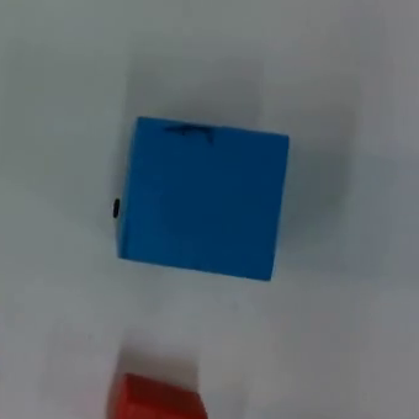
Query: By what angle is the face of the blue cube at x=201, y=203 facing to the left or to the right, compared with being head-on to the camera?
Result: 7 degrees to the right
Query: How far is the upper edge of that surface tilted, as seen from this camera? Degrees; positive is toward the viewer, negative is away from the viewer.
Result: 0
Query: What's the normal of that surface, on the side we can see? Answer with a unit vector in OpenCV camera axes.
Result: (0.12, 0.01, -0.99)
